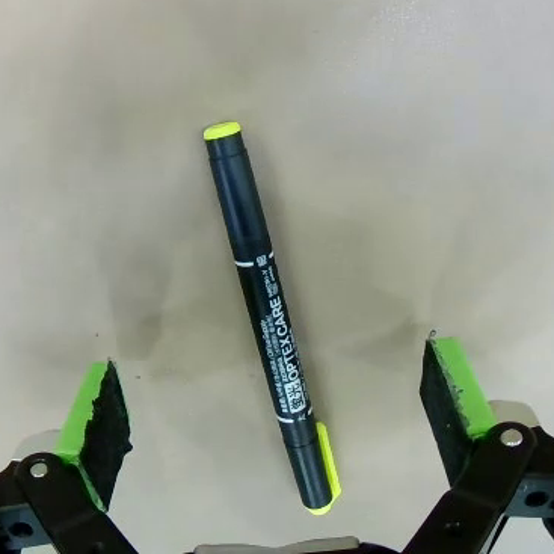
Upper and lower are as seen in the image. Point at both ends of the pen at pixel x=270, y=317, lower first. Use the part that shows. x=322, y=513 and x=218, y=123
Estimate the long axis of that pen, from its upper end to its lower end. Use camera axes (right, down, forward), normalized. (0.22, 0.88, 0.41)
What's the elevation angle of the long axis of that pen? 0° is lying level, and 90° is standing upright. 1 degree
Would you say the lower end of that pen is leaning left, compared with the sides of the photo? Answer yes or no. No
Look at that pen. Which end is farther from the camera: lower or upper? Lower
